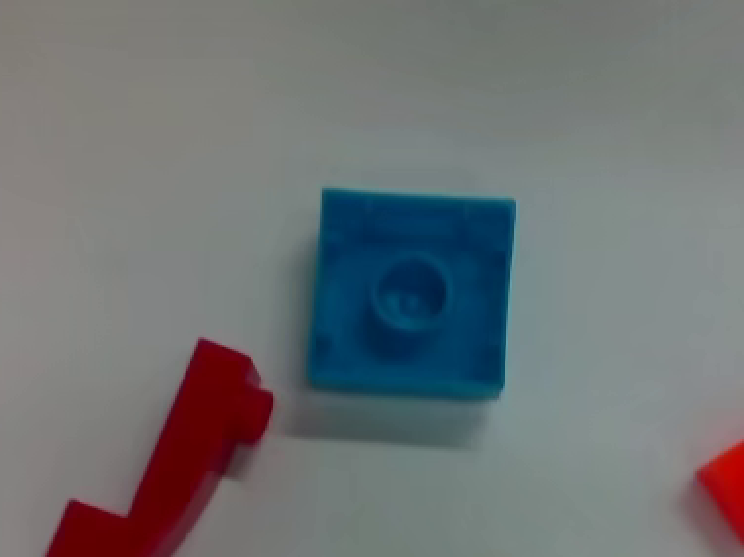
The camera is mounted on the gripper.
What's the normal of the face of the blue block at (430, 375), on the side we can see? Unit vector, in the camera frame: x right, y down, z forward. (-0.06, -0.32, -0.94)
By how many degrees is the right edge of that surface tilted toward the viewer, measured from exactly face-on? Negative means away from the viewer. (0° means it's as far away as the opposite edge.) 1
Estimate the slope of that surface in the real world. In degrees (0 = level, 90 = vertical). 2°
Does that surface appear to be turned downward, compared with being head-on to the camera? no
